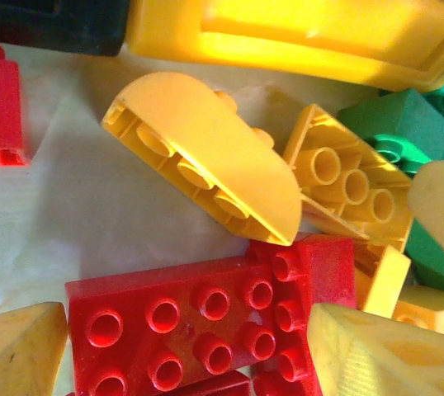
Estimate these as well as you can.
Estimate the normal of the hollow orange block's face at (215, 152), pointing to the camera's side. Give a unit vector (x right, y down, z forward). (0.48, -0.02, -0.88)
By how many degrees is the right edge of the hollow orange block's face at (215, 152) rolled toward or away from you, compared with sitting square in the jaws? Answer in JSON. {"direction": "away", "degrees": 23}
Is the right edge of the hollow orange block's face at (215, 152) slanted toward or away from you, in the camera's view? away
